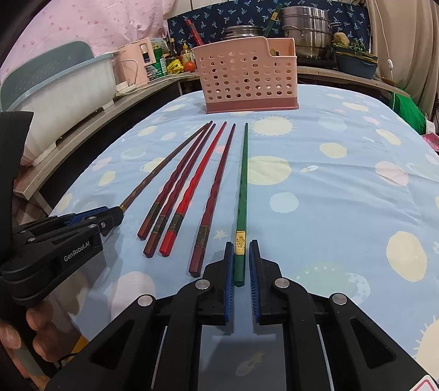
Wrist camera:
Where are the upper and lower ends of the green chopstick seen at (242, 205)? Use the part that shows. (246, 123) and (238, 287)
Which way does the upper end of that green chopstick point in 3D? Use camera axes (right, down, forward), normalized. [0.13, -0.70, 0.70]
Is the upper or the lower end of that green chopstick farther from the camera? upper
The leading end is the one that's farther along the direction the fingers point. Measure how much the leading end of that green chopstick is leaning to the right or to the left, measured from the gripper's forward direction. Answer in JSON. {"direction": "right", "degrees": 3}
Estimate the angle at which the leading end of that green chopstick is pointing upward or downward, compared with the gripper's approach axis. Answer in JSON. {"direction": "up", "degrees": 32}
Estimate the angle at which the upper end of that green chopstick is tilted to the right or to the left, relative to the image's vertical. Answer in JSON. {"direction": "right", "degrees": 3}
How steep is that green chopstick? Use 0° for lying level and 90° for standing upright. 0 degrees
